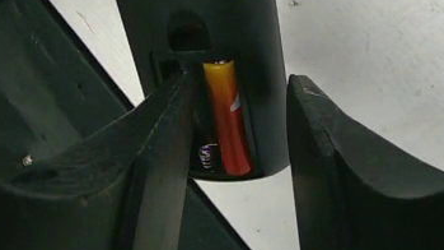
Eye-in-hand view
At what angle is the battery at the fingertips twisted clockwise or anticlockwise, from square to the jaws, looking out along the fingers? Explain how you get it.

Ends: upper (218, 61); lower (239, 175)
Axis, lower to upper (right, down, forward): x=-0.16, y=-0.81, z=-0.57
Fingers: x=0.03, y=-0.88, z=0.48
Result: 9° anticlockwise.

